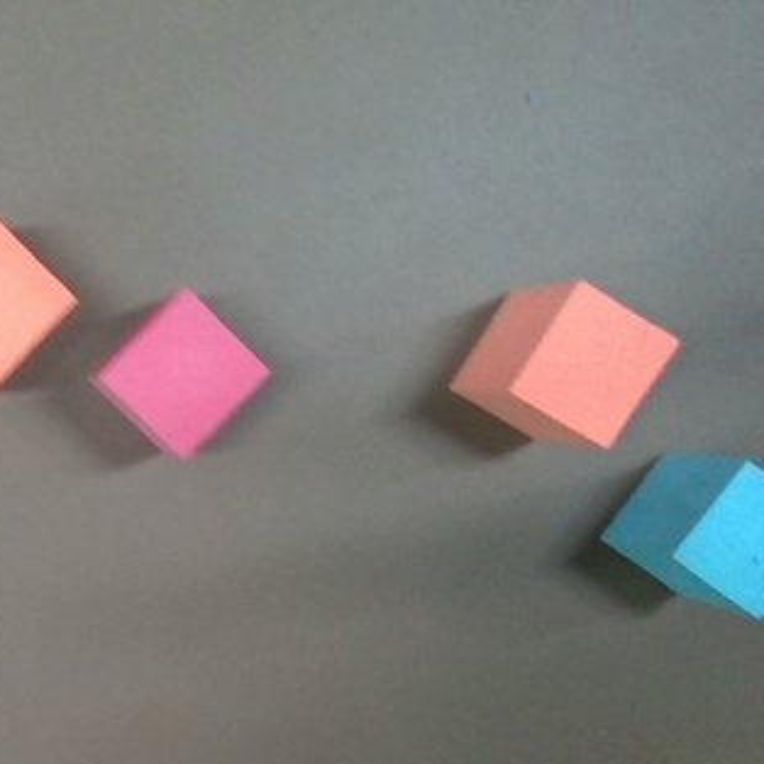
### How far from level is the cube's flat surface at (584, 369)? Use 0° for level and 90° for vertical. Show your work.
Normal (right, down, forward): [0.37, 0.01, -0.93]
Up: [0.37, 0.02, -0.93]
Result: 1°

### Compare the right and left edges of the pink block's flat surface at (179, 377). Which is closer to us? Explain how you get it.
Normal (right, down, forward): [0.36, 0.01, -0.93]
Result: the left edge

